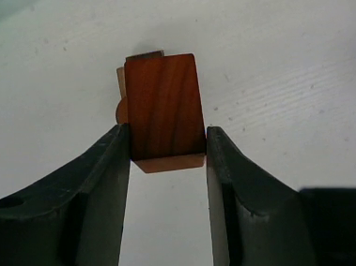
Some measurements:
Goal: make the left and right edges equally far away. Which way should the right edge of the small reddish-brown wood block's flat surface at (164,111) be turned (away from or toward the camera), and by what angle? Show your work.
Normal (right, down, forward): x=-0.05, y=-0.04, z=-1.00
Result: Turn it 5° away from the camera
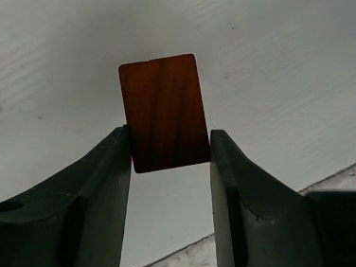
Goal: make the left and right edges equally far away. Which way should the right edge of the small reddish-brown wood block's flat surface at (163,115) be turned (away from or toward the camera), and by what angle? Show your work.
Normal (right, down, forward): x=-0.01, y=0.11, z=-0.99
Result: Turn it 3° away from the camera
